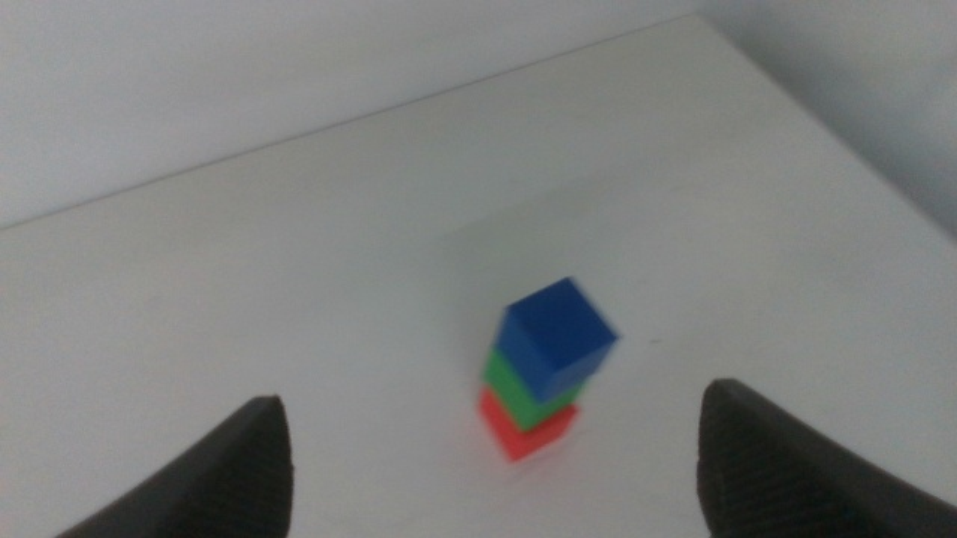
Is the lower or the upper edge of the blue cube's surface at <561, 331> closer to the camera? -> The lower edge
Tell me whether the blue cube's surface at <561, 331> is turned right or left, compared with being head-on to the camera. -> Right
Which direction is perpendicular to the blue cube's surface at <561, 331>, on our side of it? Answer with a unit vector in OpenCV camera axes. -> [0.09, -0.51, -0.86]
